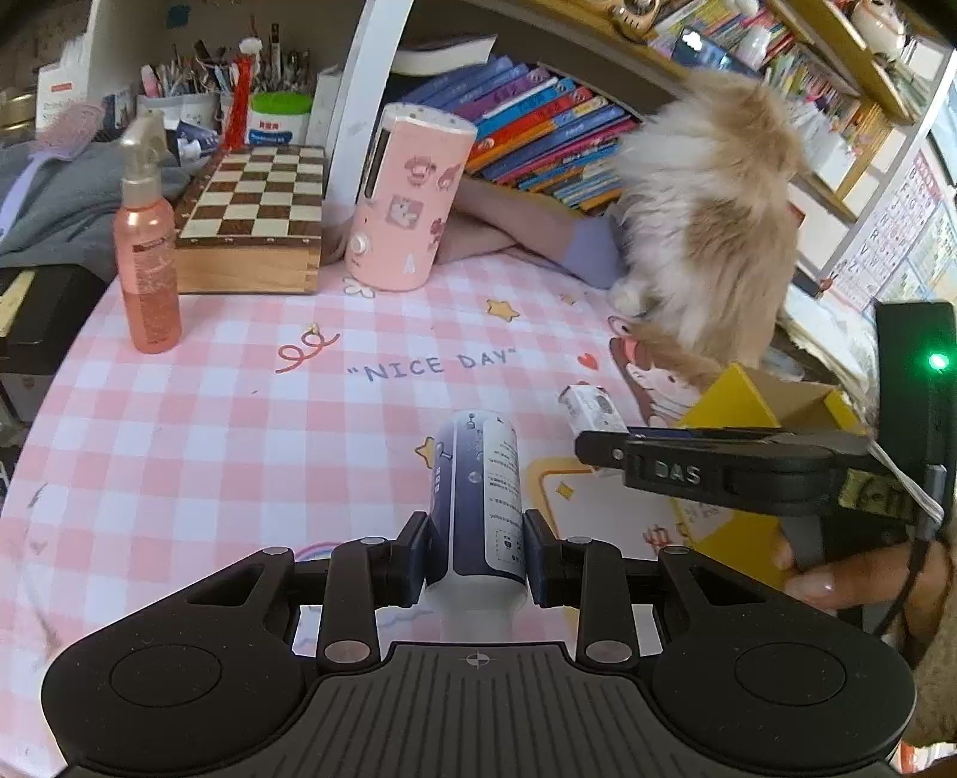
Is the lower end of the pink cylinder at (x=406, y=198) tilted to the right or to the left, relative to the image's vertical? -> To the left.
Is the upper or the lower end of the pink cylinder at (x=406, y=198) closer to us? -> The upper end.
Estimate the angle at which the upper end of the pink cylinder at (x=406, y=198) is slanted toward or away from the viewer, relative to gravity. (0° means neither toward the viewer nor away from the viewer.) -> 0 degrees.
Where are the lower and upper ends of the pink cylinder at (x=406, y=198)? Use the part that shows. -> (x=380, y=289) and (x=436, y=109)
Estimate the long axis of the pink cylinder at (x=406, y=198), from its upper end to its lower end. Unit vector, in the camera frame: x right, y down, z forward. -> x=-0.34, y=0.67, z=0.66
